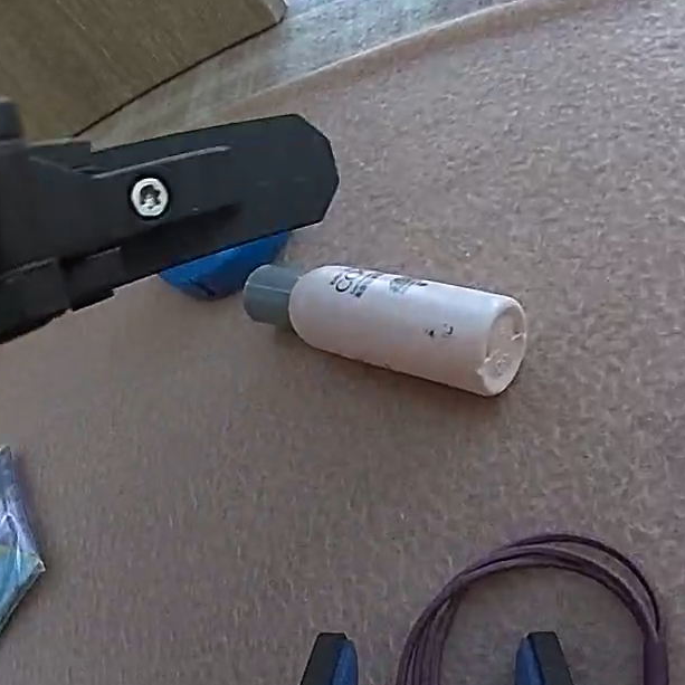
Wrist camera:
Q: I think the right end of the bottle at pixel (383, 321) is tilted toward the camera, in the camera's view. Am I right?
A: yes
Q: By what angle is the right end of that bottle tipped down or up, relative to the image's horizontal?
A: down by 14 degrees
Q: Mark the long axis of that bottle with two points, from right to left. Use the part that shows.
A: (522, 359) and (244, 288)
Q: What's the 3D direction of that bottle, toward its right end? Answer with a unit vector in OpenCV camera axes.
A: [0.73, 0.21, -0.66]
